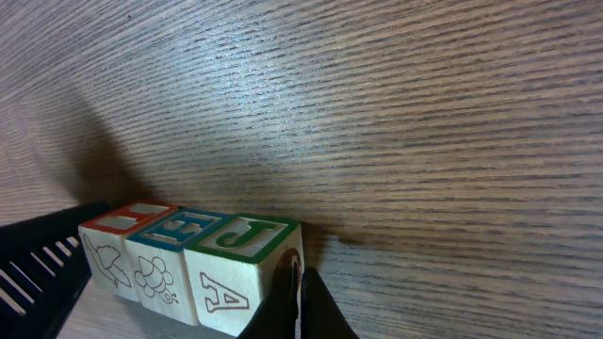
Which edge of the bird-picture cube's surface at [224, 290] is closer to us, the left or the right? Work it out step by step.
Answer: Normal (right, down, forward): [-0.43, 0.29, -0.86]
Result: right
